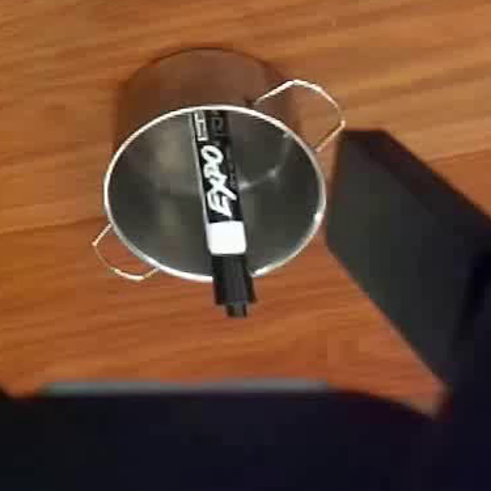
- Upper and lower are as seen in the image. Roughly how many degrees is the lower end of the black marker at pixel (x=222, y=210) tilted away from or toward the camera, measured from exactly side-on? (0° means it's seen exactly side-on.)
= 4° toward
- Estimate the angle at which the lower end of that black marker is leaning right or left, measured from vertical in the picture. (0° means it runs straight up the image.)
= 7° right
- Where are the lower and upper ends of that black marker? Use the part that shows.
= (x=236, y=316) and (x=209, y=109)
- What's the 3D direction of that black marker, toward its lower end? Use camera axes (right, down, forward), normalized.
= [0.10, 0.99, -0.04]
